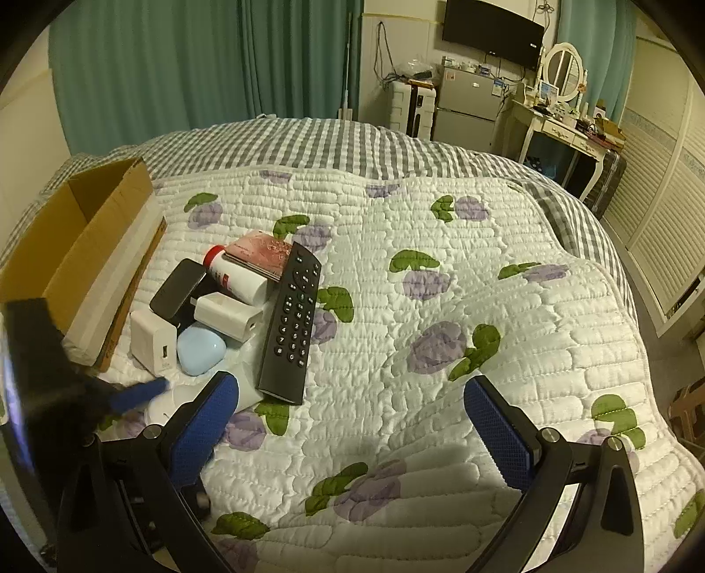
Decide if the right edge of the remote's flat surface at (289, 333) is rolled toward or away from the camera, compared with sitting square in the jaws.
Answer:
Away from the camera.
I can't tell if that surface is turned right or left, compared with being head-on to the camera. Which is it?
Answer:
Right.
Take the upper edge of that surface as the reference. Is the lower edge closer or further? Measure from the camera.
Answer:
Closer.
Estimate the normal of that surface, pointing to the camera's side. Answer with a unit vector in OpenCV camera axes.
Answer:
x=0.73, y=-0.41, z=-0.55
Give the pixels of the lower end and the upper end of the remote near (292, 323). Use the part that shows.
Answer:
(278, 401) and (308, 245)
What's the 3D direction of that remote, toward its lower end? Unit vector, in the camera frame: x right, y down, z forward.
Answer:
x=-0.04, y=0.76, z=-0.64
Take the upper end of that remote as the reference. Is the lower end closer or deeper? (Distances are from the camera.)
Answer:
Closer.
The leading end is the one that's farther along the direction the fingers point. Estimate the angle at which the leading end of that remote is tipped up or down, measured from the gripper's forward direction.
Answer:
37° up.
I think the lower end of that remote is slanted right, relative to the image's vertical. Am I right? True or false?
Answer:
False.
